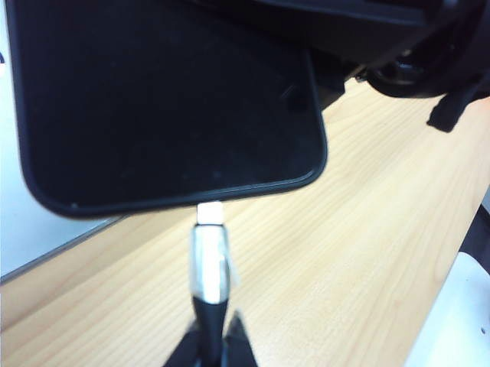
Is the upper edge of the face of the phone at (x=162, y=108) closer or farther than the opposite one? Farther.
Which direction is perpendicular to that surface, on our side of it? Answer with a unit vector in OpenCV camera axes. x=0.32, y=-0.20, z=-0.93
